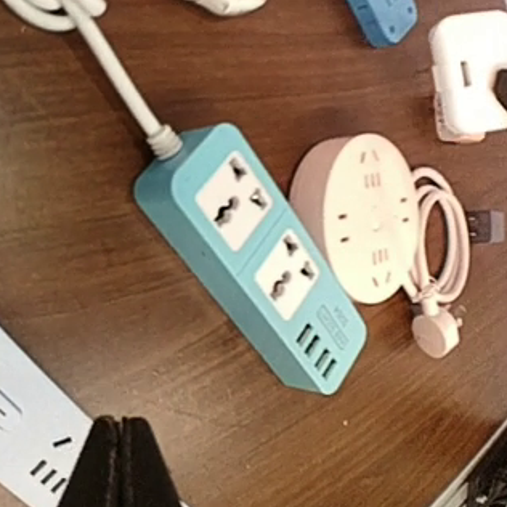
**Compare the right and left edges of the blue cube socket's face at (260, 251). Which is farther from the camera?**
the right edge

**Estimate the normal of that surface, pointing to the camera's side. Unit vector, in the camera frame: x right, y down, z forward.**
(0.67, 0.03, -0.74)

